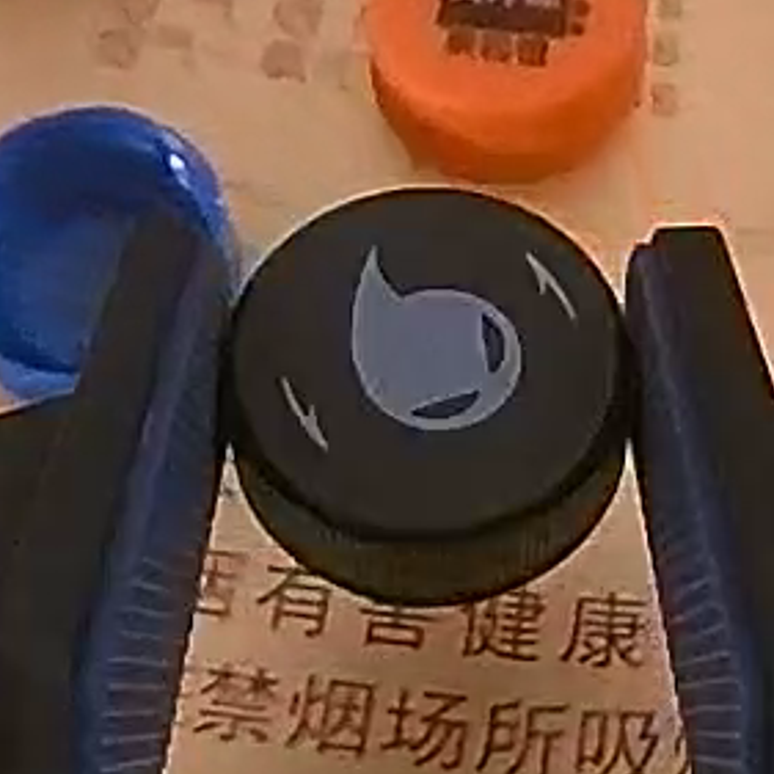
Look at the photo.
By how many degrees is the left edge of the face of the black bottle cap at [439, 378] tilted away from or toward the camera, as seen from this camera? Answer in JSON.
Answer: {"direction": "away", "degrees": 3}
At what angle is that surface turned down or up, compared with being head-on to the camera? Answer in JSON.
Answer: {"direction": "up", "degrees": 24}
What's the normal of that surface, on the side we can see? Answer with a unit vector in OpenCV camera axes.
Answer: [-0.07, -0.41, -0.91]
